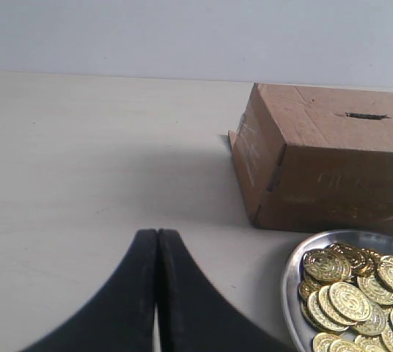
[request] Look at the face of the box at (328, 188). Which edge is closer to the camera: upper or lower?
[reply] The upper edge
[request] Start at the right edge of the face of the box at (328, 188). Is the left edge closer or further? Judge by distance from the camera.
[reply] Closer
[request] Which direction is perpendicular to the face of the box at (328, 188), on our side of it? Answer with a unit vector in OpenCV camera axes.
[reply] [0.09, 0.62, -0.78]
